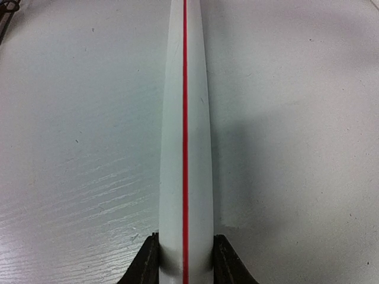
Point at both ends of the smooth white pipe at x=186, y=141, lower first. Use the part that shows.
x=187, y=283 and x=185, y=0
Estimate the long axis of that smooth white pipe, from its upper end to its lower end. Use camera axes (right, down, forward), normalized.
x=0.01, y=0.93, z=-0.36
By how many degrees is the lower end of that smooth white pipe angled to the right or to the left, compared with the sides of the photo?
0°
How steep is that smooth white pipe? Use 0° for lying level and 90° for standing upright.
1°
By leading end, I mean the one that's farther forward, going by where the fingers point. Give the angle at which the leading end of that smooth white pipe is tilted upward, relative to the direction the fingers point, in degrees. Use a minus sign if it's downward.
43
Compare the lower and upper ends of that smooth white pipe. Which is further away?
the upper end
